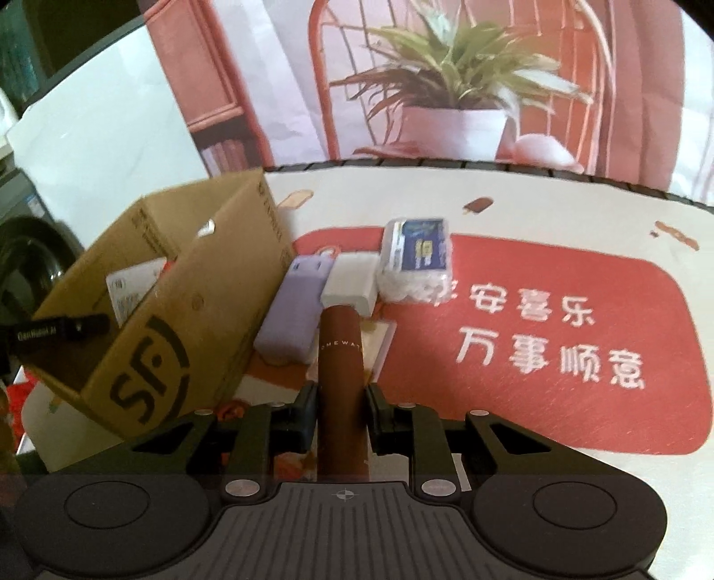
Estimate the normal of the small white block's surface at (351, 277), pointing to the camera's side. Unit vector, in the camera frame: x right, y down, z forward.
[-0.17, -0.69, -0.71]
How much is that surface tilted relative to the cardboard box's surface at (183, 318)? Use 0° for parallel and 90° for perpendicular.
88 deg
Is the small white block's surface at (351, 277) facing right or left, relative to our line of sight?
left
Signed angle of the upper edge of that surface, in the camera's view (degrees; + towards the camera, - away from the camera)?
-46
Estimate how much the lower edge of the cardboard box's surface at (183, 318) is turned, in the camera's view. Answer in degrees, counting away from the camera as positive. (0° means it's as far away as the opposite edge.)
2
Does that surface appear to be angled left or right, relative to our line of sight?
right
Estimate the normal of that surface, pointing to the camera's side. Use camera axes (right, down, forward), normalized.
[0.96, -0.01, -0.28]
